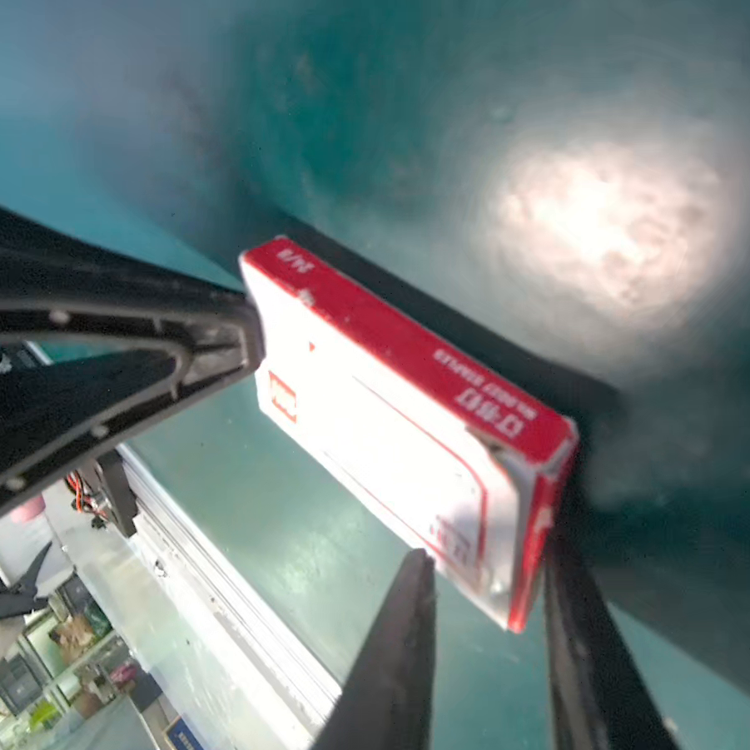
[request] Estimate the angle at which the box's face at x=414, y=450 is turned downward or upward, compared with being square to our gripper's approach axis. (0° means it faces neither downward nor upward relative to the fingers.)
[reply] 1 degree downward.
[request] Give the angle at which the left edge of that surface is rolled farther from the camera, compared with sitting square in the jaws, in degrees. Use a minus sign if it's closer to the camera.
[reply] 38
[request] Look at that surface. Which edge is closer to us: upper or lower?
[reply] The upper edge.
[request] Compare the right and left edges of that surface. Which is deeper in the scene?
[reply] The left edge.
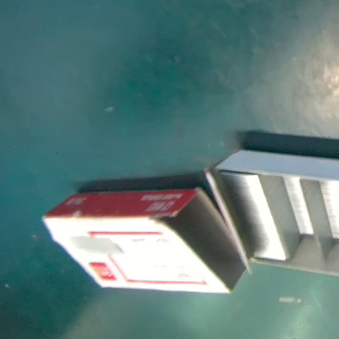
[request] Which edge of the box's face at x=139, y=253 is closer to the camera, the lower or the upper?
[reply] The upper edge.
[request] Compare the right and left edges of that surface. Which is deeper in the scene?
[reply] The left edge.
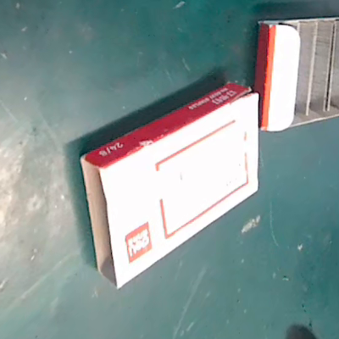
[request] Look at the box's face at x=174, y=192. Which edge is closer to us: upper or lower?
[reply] The upper edge.
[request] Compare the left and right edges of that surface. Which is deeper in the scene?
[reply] The right edge.
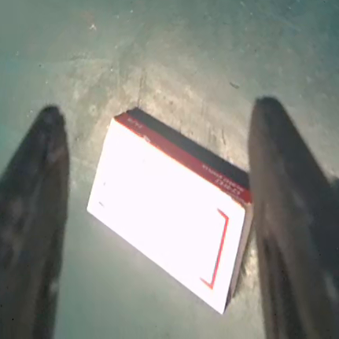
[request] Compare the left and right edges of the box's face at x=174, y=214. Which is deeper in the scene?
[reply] The left edge.
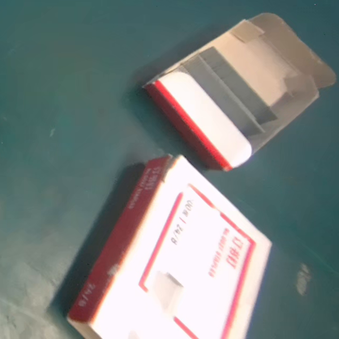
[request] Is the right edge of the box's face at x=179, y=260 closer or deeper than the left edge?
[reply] Deeper.
